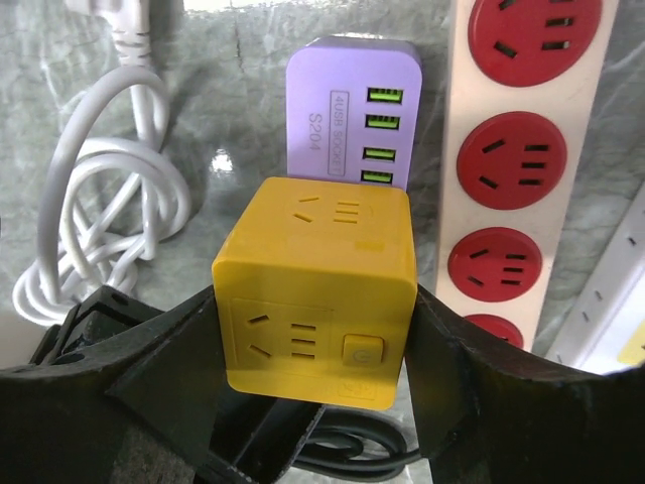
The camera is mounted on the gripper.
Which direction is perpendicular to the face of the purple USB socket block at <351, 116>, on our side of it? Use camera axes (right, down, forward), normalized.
x=-0.21, y=0.49, z=-0.84
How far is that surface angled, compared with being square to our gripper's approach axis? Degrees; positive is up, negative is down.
20
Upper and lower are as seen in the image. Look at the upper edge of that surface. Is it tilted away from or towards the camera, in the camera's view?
Towards.
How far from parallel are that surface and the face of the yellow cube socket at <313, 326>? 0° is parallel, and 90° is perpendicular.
4 degrees.
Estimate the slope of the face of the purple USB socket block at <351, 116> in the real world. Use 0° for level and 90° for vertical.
3 degrees.
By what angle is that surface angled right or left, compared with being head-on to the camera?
9 degrees left.
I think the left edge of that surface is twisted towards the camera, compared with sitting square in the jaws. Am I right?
No.
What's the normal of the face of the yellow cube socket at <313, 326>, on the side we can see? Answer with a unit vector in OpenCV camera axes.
x=-0.14, y=0.50, z=-0.86
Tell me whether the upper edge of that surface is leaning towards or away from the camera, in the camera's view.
Towards.
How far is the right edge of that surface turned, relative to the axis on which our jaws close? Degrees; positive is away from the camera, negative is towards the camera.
-6
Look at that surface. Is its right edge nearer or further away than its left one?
Nearer.
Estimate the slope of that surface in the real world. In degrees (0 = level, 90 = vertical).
7 degrees.
